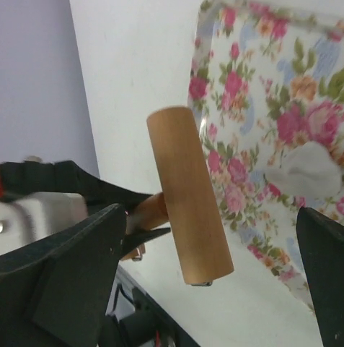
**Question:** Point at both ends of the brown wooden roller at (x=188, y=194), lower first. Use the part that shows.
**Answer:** (x=209, y=282) and (x=167, y=108)

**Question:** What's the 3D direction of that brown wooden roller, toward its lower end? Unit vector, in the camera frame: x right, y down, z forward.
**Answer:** [0.22, 0.95, -0.21]

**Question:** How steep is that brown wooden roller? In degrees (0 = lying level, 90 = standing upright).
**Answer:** 5°

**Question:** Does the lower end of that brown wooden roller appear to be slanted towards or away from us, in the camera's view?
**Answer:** Towards

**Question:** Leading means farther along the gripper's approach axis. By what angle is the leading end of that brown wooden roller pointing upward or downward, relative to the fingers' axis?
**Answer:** 29° up

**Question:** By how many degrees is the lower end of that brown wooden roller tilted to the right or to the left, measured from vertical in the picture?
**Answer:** 14° right

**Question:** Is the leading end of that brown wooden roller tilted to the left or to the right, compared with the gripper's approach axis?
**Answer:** Left

